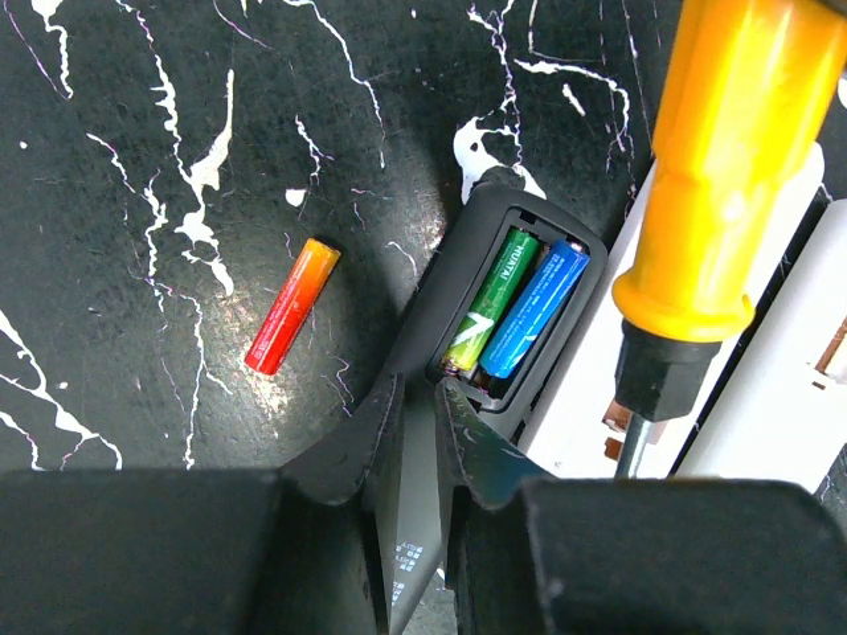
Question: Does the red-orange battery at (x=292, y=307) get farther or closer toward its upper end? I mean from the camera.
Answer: Closer

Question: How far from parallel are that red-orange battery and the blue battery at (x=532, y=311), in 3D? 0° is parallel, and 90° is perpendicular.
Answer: 3 deg

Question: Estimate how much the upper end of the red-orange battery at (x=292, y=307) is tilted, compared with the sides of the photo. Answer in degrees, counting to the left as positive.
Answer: -28

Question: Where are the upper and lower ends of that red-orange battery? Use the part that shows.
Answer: (x=325, y=244) and (x=258, y=371)

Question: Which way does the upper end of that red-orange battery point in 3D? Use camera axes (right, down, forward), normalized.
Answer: [0.49, -0.86, -0.14]

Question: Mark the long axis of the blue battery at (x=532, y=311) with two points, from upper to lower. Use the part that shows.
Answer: (x=576, y=246) and (x=489, y=374)

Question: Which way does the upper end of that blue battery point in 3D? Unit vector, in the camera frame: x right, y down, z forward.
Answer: [0.53, -0.83, -0.17]

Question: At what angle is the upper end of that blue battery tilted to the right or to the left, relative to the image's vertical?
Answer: 34 deg to the right

